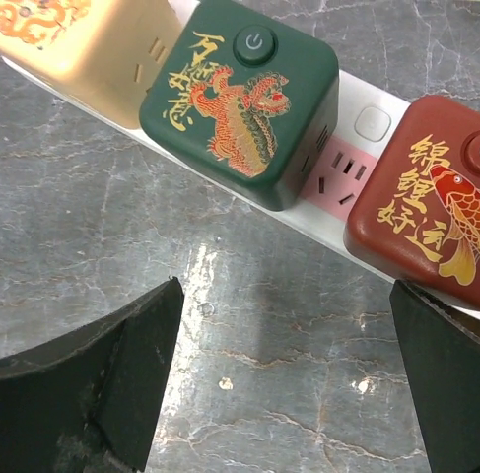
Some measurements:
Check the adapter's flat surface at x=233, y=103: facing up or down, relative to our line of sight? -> Up
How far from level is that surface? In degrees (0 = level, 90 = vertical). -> 1°
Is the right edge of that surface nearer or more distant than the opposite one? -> Nearer
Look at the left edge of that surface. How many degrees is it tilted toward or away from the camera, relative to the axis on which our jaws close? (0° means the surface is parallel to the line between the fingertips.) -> 7° away
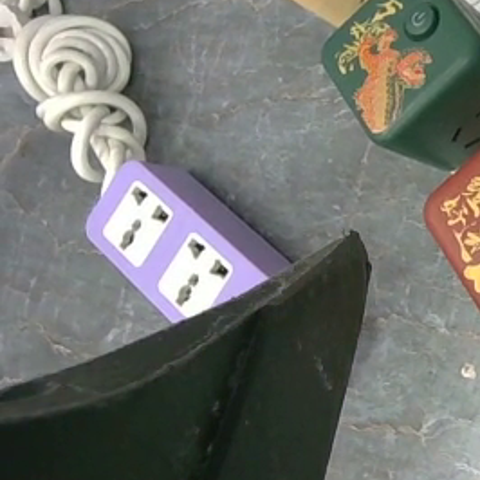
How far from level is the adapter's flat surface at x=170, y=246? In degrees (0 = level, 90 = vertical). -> 3°
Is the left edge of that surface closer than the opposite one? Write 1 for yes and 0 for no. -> 0
